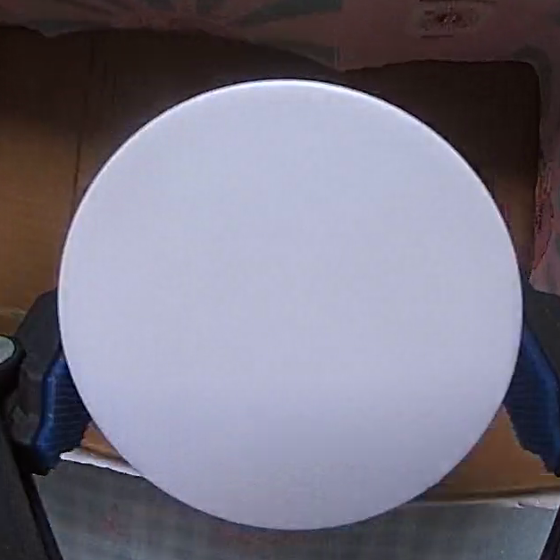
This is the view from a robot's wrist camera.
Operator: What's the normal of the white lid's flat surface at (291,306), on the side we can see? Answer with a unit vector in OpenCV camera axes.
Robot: (-0.05, 0.11, -0.99)
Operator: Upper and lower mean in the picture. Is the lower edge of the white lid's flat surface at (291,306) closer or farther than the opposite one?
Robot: Farther.
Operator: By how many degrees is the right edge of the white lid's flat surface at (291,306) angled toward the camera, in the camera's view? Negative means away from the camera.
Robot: 2
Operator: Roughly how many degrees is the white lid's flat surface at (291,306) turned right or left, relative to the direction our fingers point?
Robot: Left by 2°.
